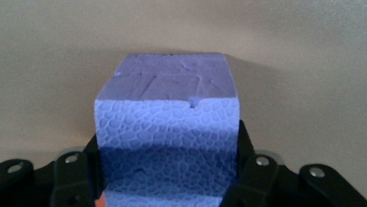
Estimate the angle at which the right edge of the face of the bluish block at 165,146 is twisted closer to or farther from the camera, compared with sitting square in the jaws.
Farther from the camera by 2°.
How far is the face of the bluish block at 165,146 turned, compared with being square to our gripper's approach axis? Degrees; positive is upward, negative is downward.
-5
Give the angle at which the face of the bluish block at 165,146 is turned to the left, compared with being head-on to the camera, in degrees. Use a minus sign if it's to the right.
4
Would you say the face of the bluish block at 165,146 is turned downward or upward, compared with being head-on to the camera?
Downward.
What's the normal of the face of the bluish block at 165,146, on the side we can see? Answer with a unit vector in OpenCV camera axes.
x=0.00, y=0.40, z=-0.92
